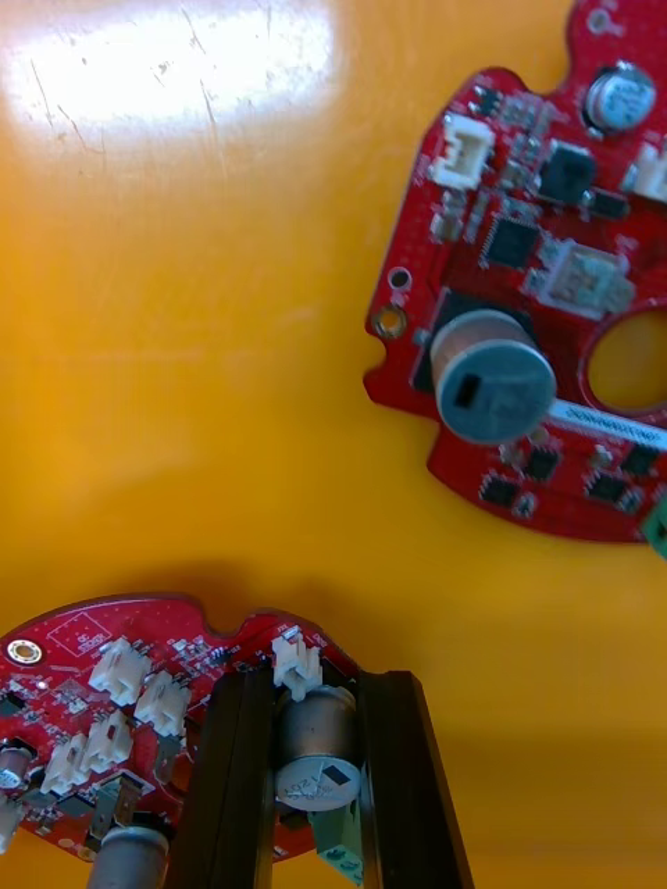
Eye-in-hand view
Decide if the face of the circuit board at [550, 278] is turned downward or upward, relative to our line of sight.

Down.

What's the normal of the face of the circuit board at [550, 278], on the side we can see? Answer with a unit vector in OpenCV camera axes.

x=-0.11, y=0.51, z=-0.85

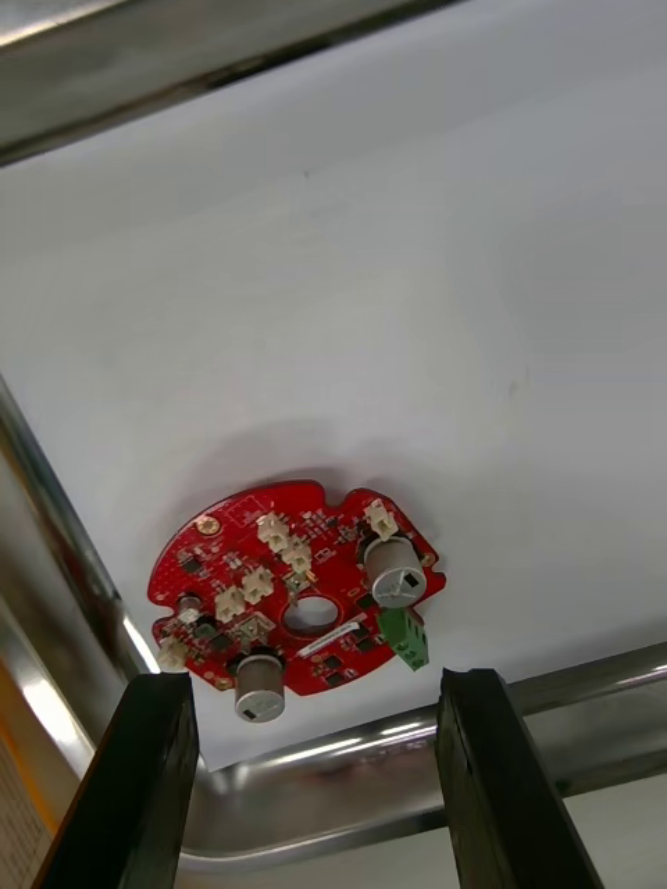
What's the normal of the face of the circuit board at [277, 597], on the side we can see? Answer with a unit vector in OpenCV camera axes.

x=0.15, y=0.48, z=-0.86

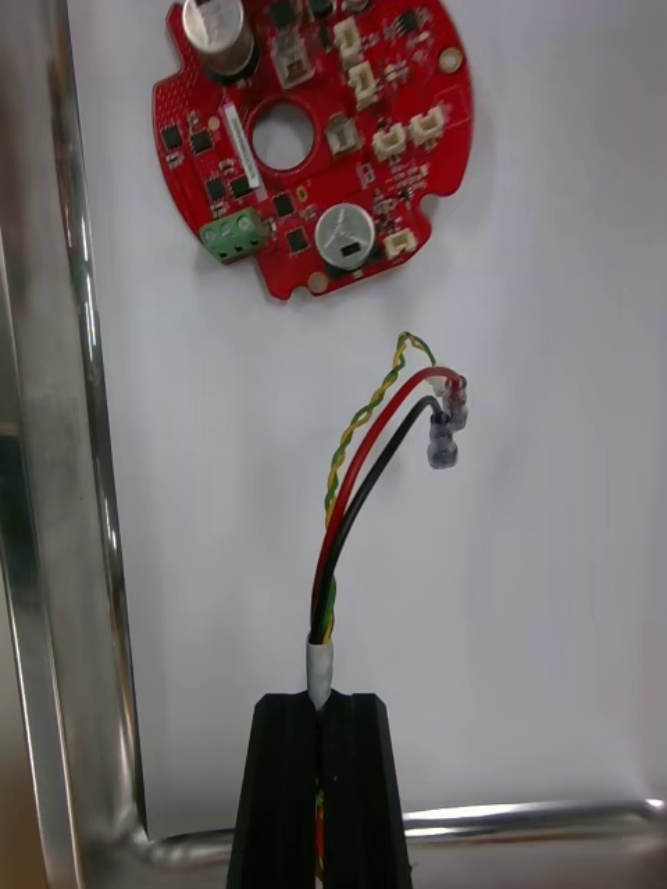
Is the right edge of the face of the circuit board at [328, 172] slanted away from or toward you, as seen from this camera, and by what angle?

6 degrees toward.

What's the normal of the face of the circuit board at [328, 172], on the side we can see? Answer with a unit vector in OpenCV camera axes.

x=-0.09, y=0.23, z=-0.97

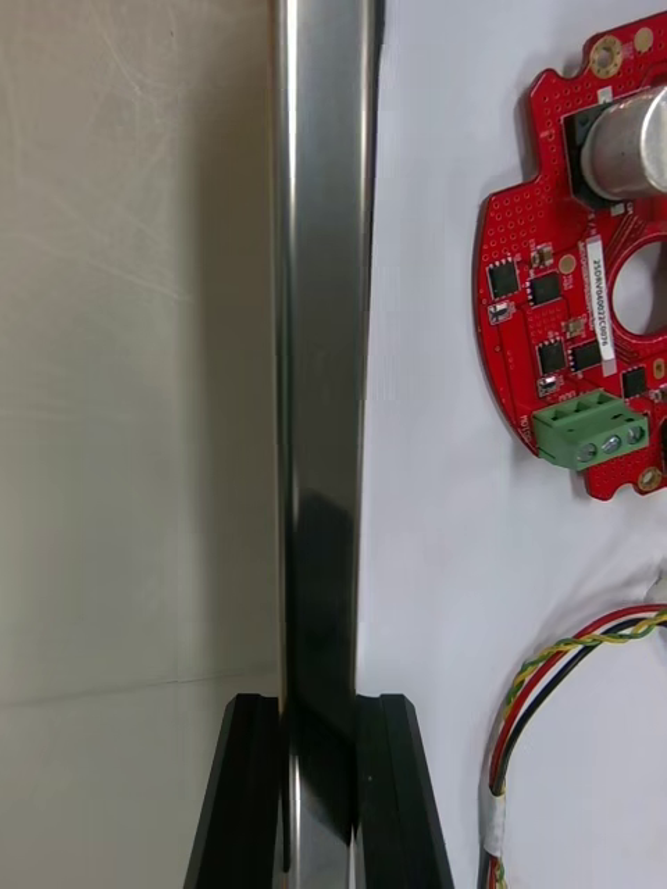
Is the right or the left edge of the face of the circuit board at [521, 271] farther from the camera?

Right.

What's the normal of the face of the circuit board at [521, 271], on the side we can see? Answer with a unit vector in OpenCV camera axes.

x=0.15, y=0.27, z=-0.95

